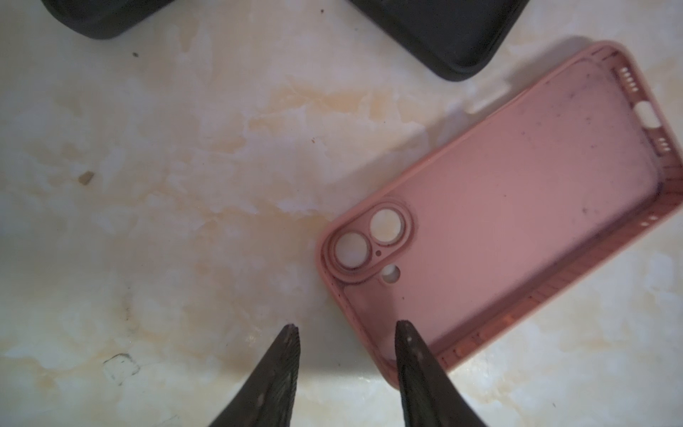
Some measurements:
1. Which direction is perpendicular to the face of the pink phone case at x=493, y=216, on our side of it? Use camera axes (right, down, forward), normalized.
(0.01, 0.07, -1.00)
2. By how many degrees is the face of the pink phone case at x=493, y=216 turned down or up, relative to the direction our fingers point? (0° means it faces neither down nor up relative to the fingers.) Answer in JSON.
{"direction": "up", "degrees": 25}
